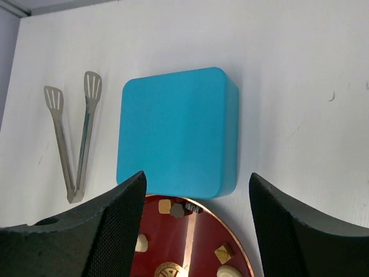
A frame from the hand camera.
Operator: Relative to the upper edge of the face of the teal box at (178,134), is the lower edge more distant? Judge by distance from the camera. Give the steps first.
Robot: Normal (right, down, forward): [-0.48, -0.14, -0.87]
Result: No.
